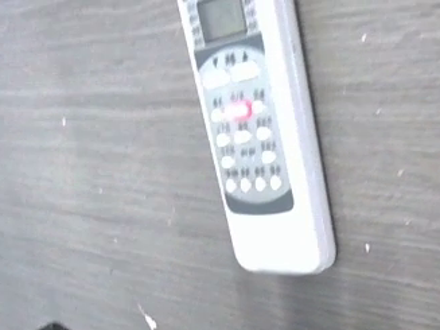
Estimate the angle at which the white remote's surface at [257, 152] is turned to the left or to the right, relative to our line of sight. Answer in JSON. {"direction": "left", "degrees": 51}
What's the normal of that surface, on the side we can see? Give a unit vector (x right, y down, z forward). x=-0.80, y=0.13, z=-0.58
